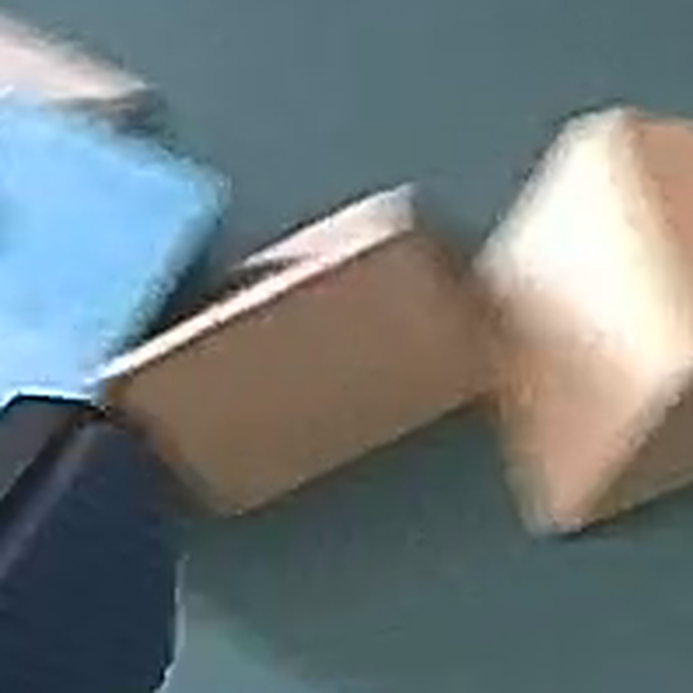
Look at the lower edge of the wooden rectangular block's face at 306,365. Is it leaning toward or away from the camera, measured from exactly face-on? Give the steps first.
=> Normal (right, down, forward): [0.31, 0.70, -0.65]
Result: Away from the camera.
